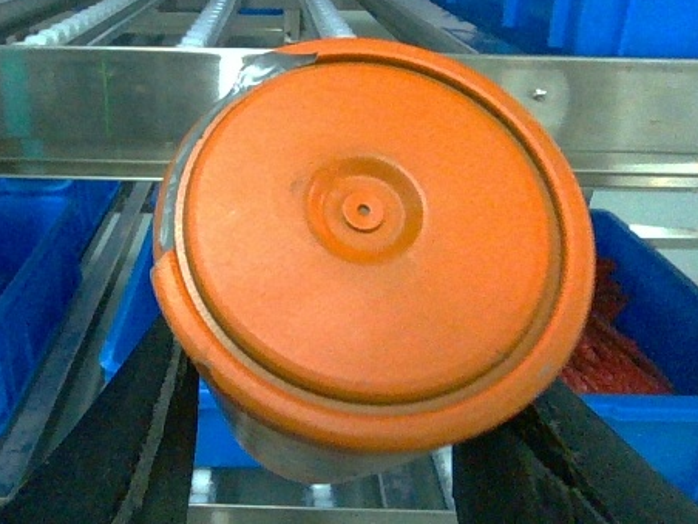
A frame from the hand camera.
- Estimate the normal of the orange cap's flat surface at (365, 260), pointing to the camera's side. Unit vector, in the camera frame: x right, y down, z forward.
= x=0.14, y=-0.06, z=-0.99
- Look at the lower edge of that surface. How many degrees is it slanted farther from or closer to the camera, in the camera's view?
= Closer to the camera by 4 deg.
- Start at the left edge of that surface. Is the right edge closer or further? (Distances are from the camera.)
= Further.
